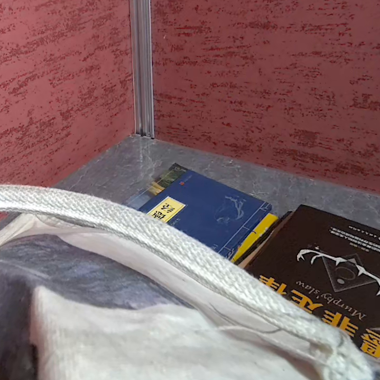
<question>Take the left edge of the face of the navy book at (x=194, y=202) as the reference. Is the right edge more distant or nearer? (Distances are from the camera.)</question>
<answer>More distant</answer>
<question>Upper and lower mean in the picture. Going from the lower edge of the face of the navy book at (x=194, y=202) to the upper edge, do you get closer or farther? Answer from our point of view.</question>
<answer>Farther</answer>
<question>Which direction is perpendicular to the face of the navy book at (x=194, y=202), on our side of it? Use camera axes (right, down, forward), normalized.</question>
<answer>(0.08, -0.83, -0.56)</answer>
